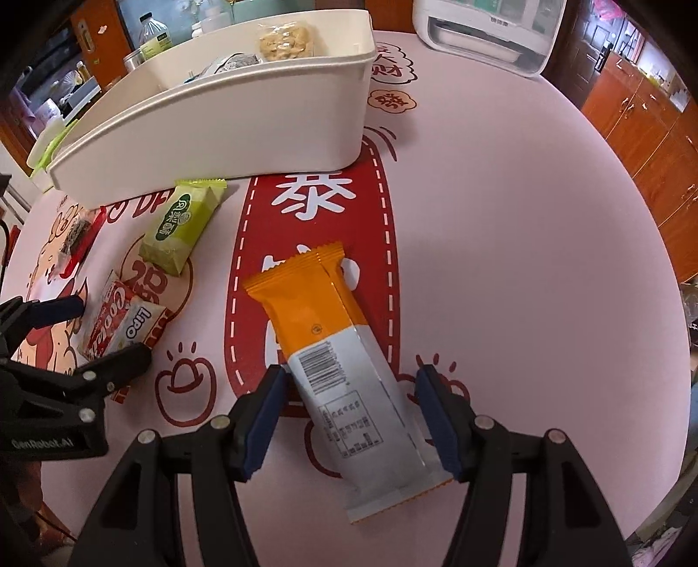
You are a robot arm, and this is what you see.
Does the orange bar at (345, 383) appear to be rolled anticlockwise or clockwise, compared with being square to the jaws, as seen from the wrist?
Anticlockwise

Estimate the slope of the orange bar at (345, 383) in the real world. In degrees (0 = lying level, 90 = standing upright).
1°

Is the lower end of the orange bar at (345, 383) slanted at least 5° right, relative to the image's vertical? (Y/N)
Y

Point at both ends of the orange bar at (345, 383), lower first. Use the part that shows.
(406, 504) and (290, 257)

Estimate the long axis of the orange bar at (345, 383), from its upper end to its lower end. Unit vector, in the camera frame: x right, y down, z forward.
(0.42, 0.83, -0.37)

